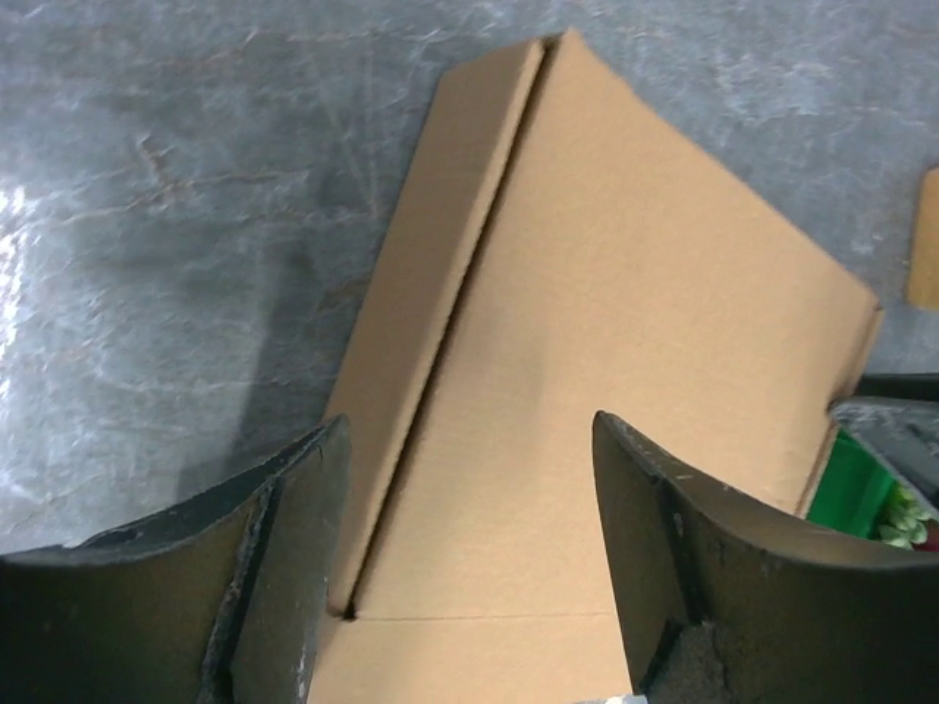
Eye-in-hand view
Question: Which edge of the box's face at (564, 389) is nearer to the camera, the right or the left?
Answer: Left

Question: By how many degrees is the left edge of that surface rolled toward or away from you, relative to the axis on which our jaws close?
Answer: 32 degrees toward

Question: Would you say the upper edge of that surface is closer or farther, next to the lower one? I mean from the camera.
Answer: Closer

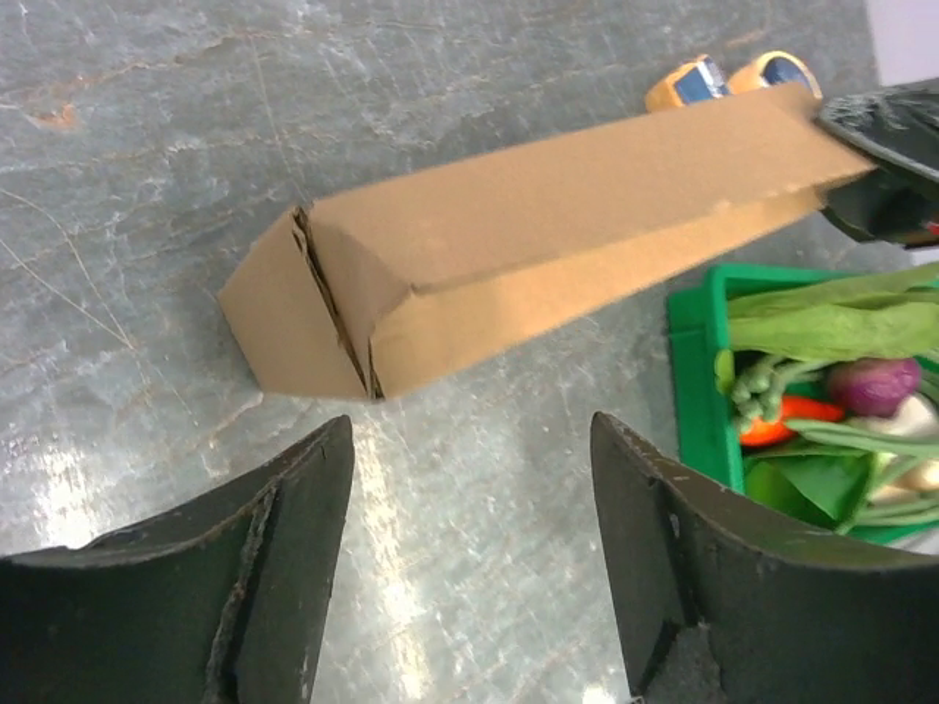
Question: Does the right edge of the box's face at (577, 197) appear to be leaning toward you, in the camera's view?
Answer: No

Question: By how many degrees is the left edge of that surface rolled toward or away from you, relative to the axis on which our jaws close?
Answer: 10 degrees toward

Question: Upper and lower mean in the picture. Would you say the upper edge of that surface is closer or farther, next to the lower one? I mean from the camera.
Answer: Farther

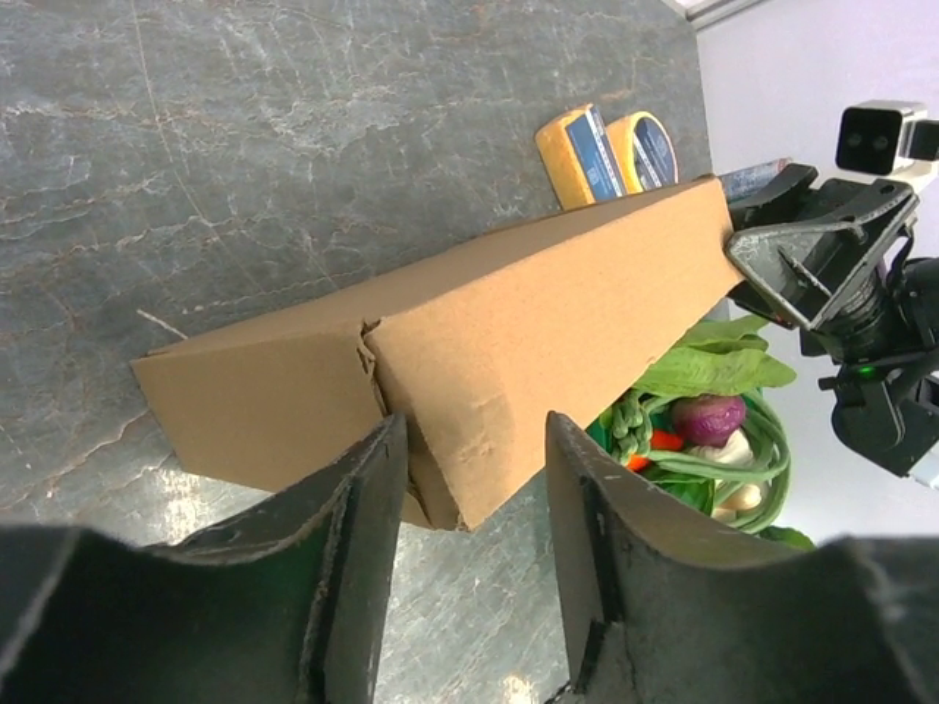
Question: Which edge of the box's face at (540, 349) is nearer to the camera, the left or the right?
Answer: Left

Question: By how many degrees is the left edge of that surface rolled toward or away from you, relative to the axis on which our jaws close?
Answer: 45 degrees toward

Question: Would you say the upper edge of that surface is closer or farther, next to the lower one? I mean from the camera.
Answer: Farther

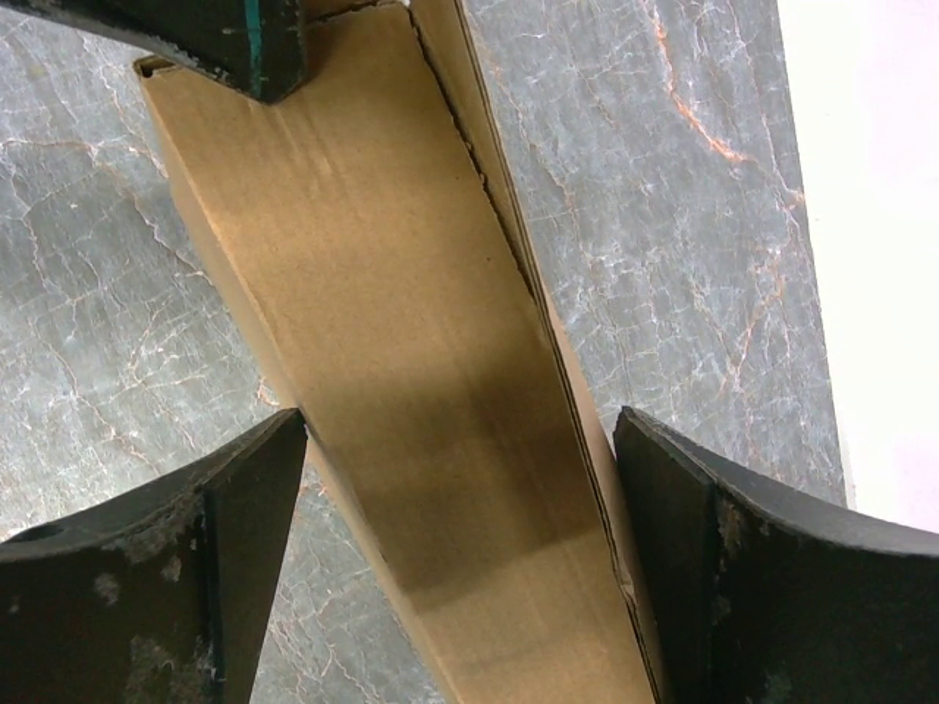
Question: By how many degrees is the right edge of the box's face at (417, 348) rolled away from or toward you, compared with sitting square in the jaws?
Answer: 7 degrees away

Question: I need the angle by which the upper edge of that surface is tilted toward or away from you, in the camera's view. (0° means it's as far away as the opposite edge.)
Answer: 7 degrees toward

